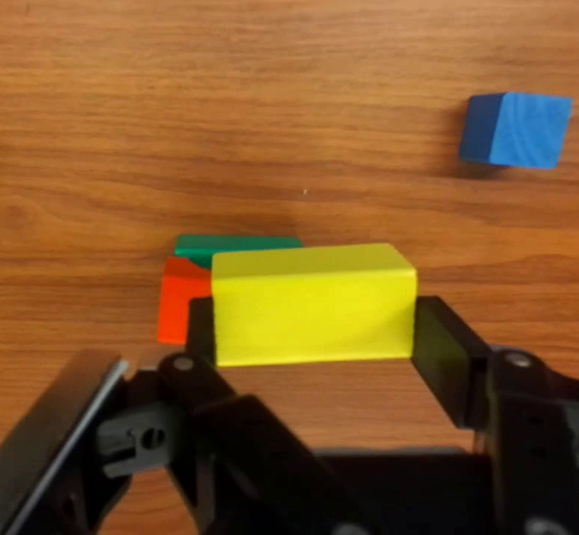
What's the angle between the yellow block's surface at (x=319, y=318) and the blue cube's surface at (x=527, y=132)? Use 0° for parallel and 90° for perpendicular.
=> 2 degrees
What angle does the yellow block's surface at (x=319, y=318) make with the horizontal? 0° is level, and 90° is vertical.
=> 2 degrees
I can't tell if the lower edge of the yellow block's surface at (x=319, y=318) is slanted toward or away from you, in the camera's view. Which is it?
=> away from me
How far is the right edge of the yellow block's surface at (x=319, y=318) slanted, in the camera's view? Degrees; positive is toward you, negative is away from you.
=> -8
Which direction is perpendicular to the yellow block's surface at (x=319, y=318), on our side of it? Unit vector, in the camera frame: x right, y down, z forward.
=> [0.08, 0.29, -0.95]
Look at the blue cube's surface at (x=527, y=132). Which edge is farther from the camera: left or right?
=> the right edge
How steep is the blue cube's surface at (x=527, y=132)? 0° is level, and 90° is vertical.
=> 0 degrees
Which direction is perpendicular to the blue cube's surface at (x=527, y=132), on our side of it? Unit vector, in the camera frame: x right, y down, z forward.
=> [0.11, 0.27, -0.96]
